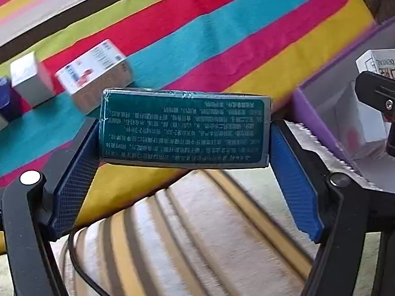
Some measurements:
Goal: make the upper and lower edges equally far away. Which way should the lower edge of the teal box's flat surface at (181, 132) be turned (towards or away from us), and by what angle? Turn it towards us by 5°.
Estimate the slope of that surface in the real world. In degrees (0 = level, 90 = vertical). 31°.
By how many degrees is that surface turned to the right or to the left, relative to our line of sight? To the right by 3°.
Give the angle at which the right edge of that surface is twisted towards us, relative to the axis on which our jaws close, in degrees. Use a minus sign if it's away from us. -3
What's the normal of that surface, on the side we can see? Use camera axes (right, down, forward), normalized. x=0.11, y=0.14, z=-0.98
